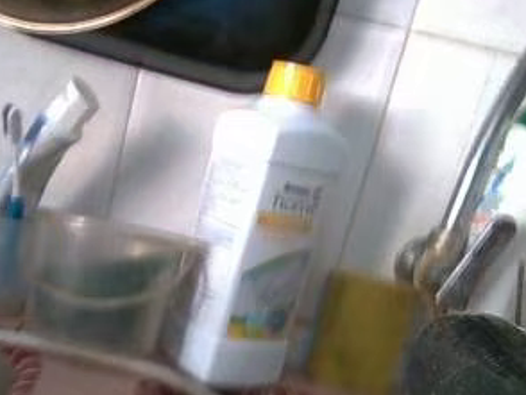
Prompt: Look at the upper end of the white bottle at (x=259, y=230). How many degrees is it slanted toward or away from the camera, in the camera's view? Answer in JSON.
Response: {"direction": "toward", "degrees": 5}

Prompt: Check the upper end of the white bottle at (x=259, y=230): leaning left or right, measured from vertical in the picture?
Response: Right.

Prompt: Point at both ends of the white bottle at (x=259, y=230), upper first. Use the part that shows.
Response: (x=293, y=63) and (x=227, y=388)

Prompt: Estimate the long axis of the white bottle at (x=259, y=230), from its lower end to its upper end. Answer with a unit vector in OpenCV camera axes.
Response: x=0.18, y=-0.98, z=-0.04

